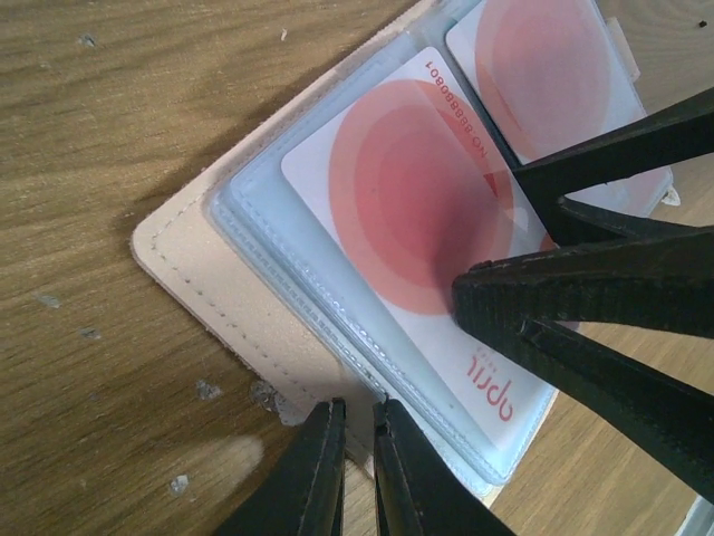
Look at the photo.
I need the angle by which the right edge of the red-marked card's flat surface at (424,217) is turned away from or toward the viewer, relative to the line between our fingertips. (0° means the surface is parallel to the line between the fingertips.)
29 degrees away
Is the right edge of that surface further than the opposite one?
yes
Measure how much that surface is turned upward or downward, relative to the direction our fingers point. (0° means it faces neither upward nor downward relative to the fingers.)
29 degrees up
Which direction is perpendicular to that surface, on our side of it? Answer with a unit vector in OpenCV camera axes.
(0.48, -0.07, -0.88)
